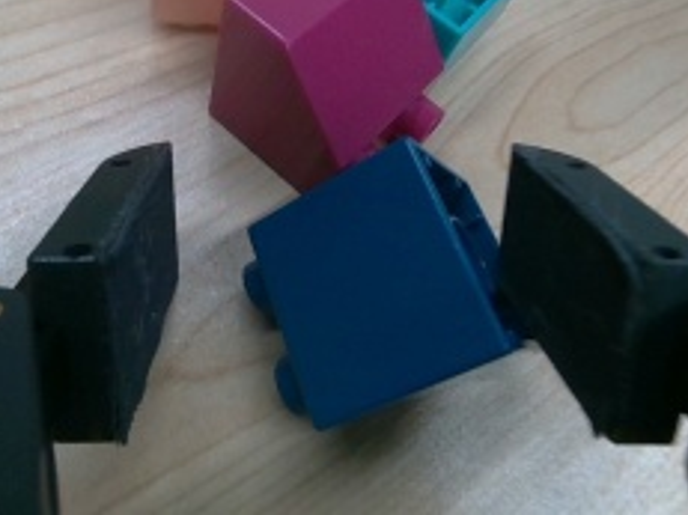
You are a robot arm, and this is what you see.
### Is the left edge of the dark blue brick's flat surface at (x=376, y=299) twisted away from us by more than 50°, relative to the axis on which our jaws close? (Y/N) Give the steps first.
Normal (right, down, forward): [-0.37, -0.04, -0.93]
Line between the fingertips: [0.99, -0.01, 0.10]
Result: N

